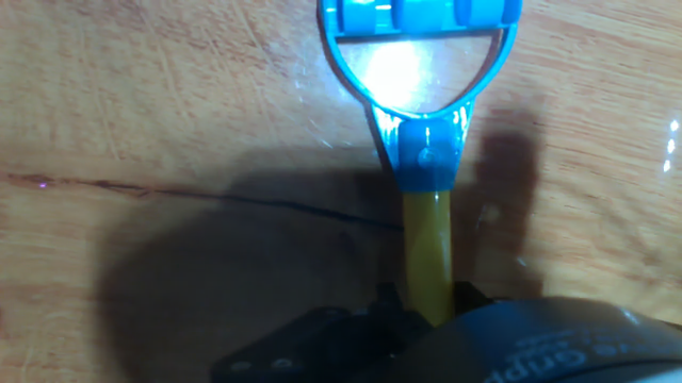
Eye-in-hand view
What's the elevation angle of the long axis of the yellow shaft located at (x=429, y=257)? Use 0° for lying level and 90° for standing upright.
10 degrees.
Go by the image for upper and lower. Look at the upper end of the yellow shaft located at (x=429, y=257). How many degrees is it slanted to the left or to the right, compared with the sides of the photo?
6 degrees left.
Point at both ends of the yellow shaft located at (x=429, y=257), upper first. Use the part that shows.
(x=423, y=193) and (x=437, y=325)
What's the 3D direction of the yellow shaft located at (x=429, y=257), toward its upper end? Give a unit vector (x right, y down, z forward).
x=-0.10, y=-0.99, z=0.04
